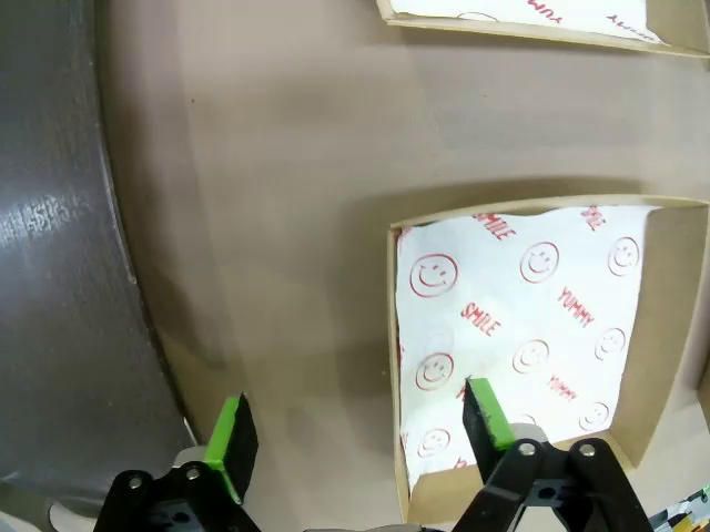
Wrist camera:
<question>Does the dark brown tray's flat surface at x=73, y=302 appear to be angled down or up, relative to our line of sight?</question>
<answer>Down</answer>
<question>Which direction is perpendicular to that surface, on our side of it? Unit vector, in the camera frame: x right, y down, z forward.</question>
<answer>(0.02, 0.32, -0.95)</answer>
